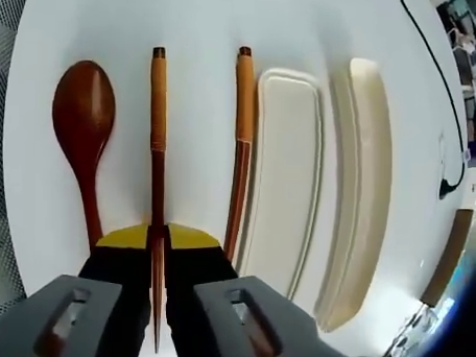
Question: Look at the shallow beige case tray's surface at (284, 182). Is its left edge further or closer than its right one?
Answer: Closer.

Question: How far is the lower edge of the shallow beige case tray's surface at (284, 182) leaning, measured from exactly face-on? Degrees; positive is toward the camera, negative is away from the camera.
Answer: -8

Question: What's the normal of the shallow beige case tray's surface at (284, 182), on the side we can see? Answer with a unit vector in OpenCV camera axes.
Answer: x=0.33, y=0.10, z=-0.94

